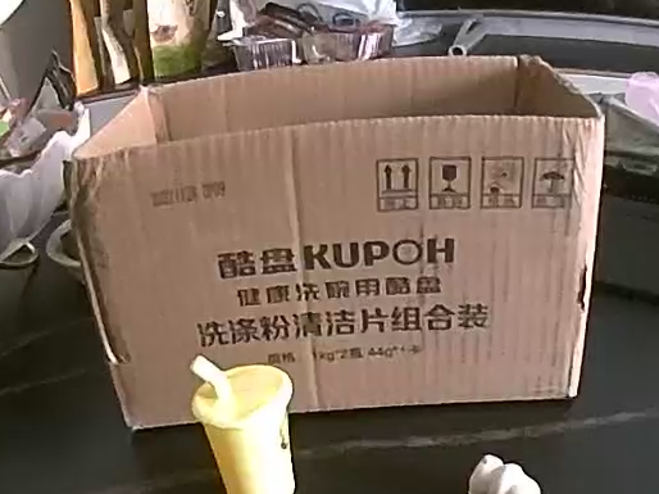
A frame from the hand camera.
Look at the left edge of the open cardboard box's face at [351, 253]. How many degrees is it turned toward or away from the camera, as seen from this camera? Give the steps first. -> Normal (right, down, forward): x=-0.08, y=0.42, z=-0.90
Result: Away by 3 degrees.
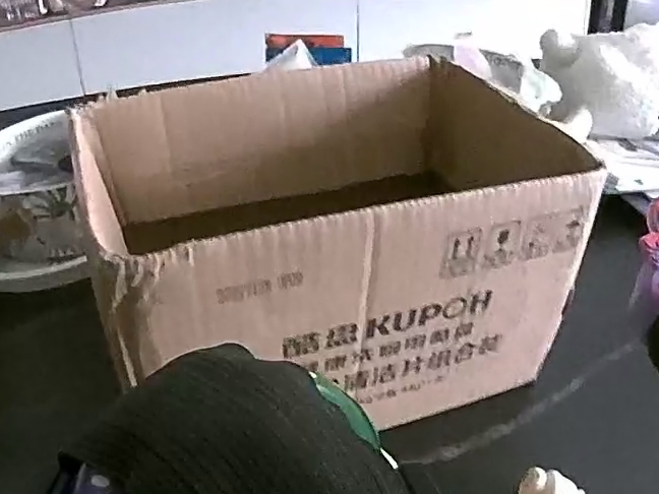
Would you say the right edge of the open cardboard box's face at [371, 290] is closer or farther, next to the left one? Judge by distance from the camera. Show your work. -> Normal (right, down, forward): x=0.36, y=0.58, z=-0.73
Result: Farther.
